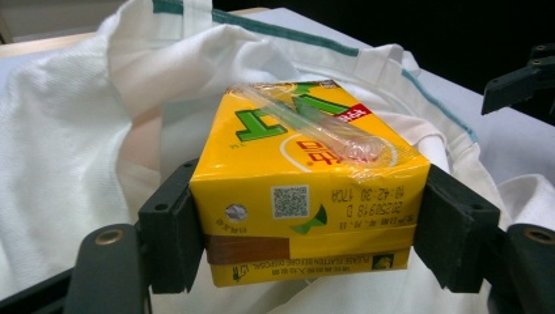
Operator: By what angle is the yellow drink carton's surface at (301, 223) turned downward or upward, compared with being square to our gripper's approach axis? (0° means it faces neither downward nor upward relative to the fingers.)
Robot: 4 deg downward
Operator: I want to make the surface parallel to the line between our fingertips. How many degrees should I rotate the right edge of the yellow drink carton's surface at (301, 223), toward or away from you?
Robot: turn it 3 deg toward me
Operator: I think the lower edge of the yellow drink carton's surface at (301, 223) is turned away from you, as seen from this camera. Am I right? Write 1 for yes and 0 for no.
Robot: 1
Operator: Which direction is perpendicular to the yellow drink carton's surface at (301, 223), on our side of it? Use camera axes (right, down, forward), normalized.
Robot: x=0.05, y=0.37, z=-0.93
